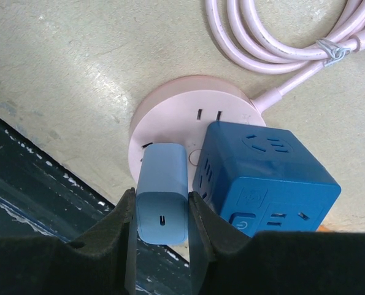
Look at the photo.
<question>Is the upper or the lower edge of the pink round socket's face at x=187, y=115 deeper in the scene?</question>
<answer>Lower.</answer>
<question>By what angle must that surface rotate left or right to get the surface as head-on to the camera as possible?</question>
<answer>Turn it left by 7 degrees.</answer>
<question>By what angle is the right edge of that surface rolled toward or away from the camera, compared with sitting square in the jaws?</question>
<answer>Away by 2 degrees.</answer>
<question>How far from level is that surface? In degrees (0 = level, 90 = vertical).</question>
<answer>1 degree.</answer>
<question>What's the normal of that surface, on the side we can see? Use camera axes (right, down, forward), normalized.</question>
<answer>(0.09, 0.51, -0.86)</answer>
